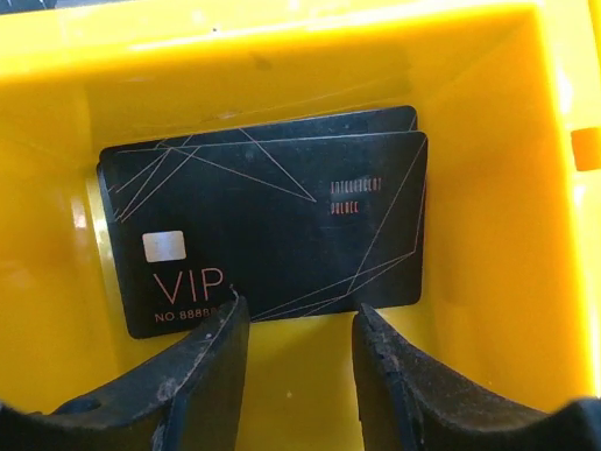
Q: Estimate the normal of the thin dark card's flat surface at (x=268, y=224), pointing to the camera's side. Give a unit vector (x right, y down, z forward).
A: x=0.08, y=0.14, z=-0.99
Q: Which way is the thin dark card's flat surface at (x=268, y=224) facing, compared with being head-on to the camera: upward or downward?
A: down
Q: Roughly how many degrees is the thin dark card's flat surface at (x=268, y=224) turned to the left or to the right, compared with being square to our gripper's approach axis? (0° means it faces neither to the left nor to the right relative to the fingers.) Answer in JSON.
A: {"direction": "right", "degrees": 6}
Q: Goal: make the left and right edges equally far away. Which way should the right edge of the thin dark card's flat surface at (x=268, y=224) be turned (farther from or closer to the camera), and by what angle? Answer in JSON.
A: {"turn": "closer", "degrees": 1}
